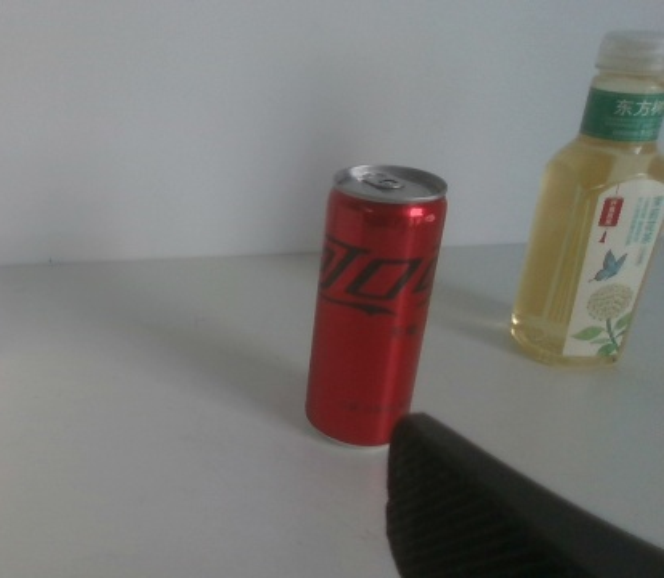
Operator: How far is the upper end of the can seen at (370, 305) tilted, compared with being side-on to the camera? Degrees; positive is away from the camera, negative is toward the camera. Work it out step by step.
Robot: Ends: upper (393, 166); lower (348, 444)
Axis, lower to upper (right, down, forward): [0.10, -0.84, -0.54]
Result: -35
